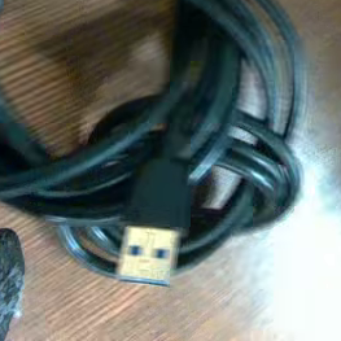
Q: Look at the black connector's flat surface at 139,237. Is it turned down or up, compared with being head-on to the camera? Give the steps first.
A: Normal (right, down, forward): (-0.03, -0.35, -0.94)
Result: up
